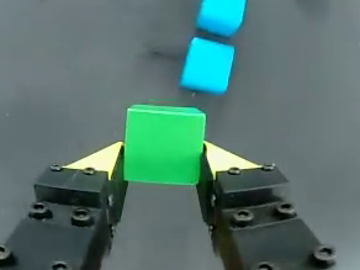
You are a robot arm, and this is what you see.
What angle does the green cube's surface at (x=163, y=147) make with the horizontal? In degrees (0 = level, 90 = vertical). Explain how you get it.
Normal (right, down, forward): [0.06, 0.15, -0.99]
Up: [0.08, 0.10, -0.99]
Result: 3°
